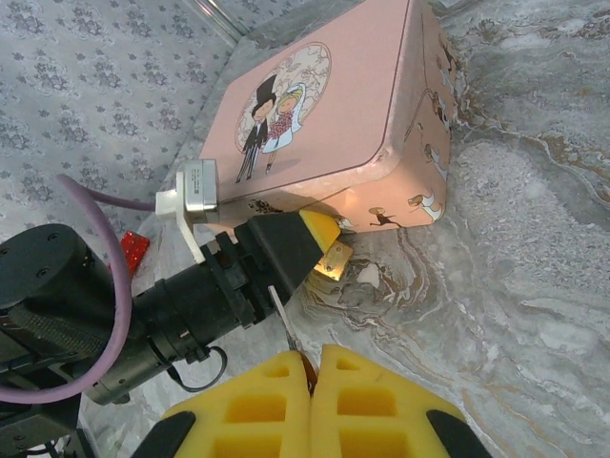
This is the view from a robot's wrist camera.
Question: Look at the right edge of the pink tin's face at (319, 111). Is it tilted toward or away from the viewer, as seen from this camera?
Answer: Toward.

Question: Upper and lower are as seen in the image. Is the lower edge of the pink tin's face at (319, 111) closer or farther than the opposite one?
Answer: Closer.

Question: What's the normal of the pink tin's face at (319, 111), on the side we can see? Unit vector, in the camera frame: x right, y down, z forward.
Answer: x=-0.65, y=-0.41, z=-0.64

